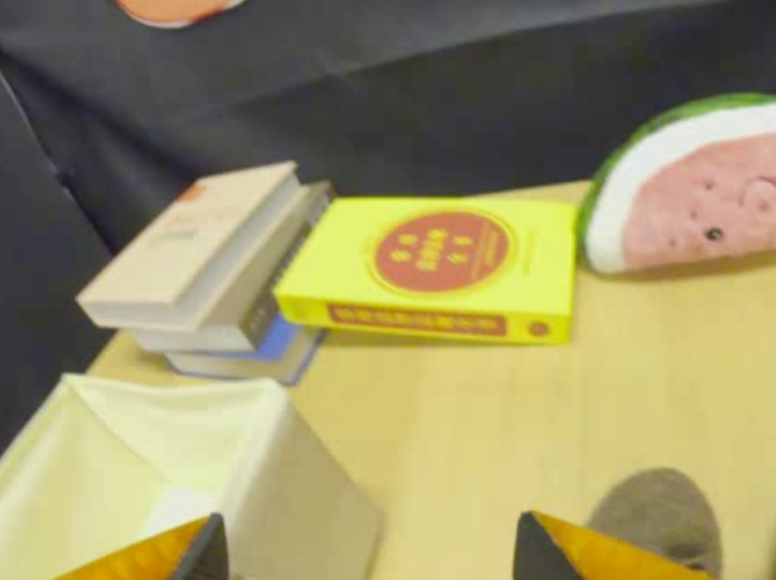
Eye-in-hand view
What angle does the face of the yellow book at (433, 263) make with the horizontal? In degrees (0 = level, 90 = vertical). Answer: 12°
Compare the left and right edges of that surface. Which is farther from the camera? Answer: the left edge
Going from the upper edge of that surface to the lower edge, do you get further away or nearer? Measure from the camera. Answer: nearer
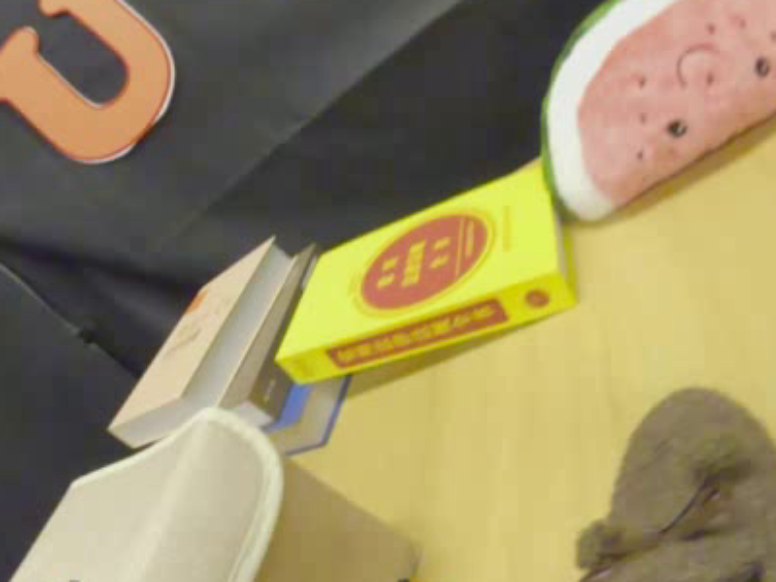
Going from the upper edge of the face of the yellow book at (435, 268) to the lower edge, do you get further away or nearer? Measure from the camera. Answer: nearer
